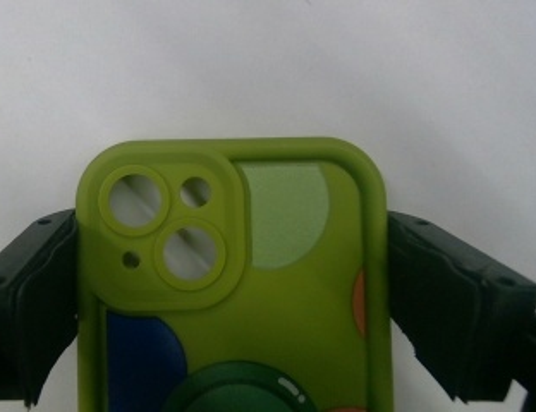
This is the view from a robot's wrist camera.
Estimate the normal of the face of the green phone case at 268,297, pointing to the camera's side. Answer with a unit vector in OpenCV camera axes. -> x=0.20, y=-0.04, z=-0.98
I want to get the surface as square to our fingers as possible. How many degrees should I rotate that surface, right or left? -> 0°
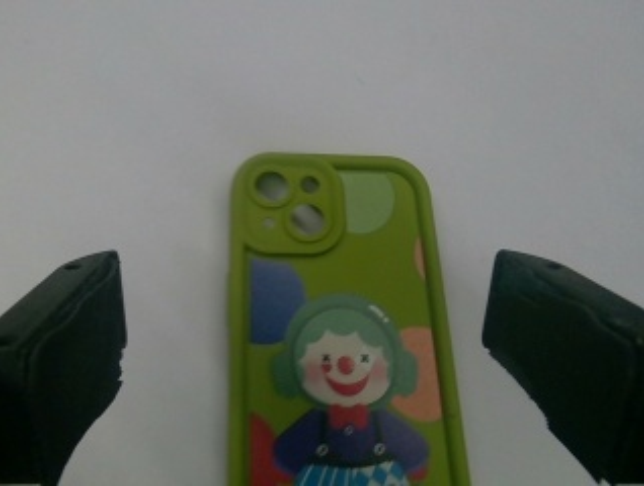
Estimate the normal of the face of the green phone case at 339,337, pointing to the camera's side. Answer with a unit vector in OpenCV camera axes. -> x=0.20, y=-0.31, z=-0.93
